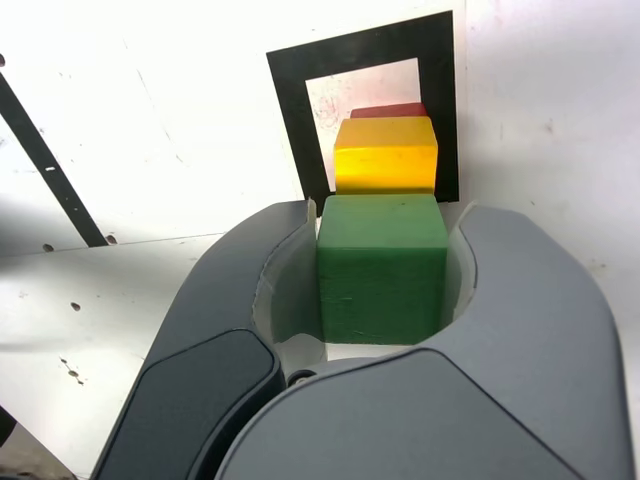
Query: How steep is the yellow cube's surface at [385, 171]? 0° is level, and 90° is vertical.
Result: 5 degrees
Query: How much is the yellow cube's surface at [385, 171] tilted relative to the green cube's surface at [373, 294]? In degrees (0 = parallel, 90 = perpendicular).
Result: 5 degrees
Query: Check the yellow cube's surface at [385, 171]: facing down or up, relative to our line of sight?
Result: down
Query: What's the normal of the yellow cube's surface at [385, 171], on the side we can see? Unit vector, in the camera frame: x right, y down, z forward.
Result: [-0.16, 0.49, -0.86]
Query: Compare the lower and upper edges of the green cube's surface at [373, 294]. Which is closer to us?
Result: the upper edge
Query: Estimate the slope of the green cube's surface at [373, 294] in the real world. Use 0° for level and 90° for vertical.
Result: 10 degrees
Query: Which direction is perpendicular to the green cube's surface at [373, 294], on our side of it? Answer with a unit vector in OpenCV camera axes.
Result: [-0.17, 0.41, -0.90]
